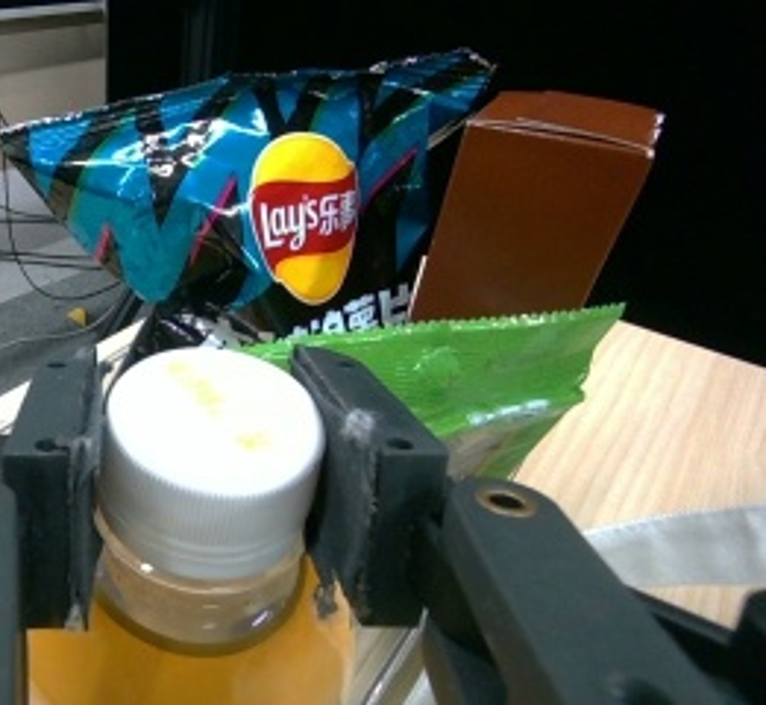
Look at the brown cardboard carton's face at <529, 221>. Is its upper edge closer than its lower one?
Yes.
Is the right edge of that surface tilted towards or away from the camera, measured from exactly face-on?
Towards.
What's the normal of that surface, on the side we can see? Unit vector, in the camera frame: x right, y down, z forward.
(-0.31, 0.46, -0.83)
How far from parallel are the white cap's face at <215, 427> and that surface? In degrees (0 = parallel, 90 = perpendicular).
87°.
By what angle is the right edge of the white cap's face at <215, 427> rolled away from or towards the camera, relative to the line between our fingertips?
Away by 4°.
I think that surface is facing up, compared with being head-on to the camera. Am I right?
Yes.
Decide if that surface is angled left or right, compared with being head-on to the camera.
Right.
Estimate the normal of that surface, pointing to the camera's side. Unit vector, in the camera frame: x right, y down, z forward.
(0.26, -0.83, -0.50)
